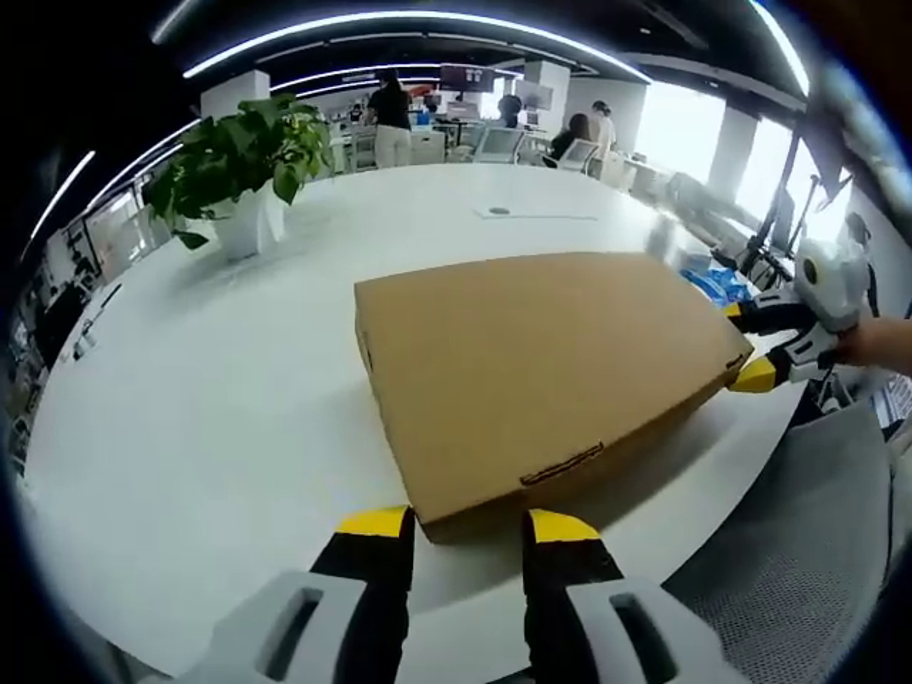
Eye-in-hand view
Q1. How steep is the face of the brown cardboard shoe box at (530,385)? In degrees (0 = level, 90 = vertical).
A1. 2 degrees

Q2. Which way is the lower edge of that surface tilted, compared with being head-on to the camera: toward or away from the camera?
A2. toward

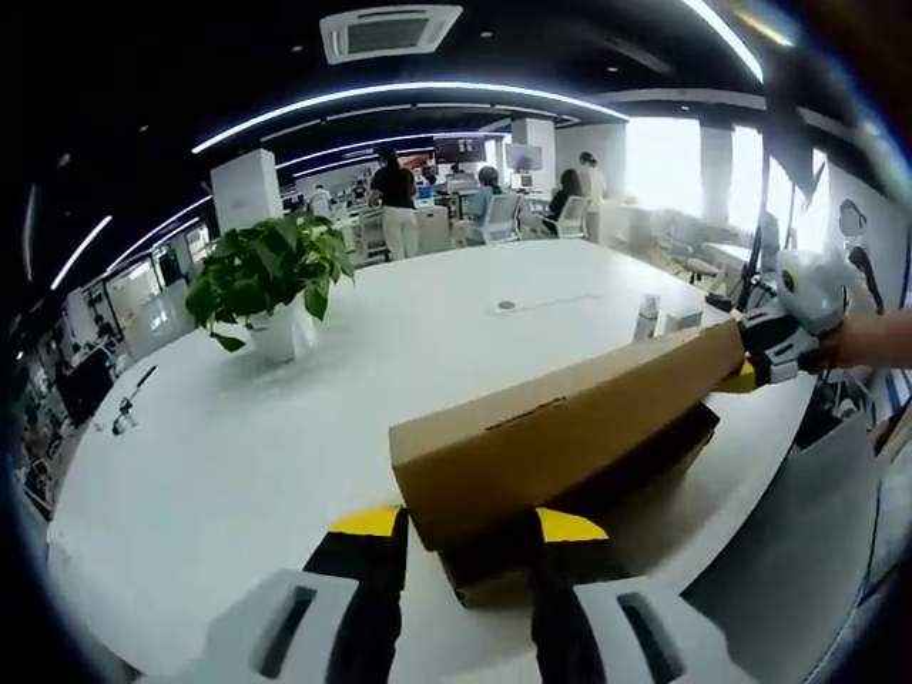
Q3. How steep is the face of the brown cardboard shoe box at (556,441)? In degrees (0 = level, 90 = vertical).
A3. 53 degrees

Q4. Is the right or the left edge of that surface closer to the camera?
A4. left

